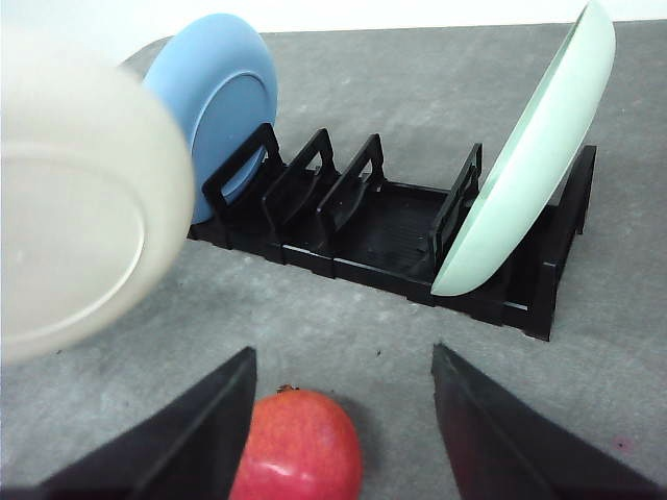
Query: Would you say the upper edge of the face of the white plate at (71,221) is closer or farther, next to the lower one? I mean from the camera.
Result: Closer
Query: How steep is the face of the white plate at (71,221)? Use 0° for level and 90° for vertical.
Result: 85 degrees
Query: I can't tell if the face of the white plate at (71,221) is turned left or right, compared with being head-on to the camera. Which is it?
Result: Right
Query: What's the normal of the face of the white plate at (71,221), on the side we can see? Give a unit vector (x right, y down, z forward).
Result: [0.61, 0.37, -0.71]
